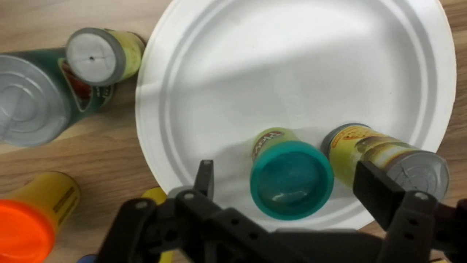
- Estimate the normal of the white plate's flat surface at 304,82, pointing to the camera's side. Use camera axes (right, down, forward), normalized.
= x=0.04, y=0.34, z=-0.94
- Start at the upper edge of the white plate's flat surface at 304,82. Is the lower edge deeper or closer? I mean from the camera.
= Deeper
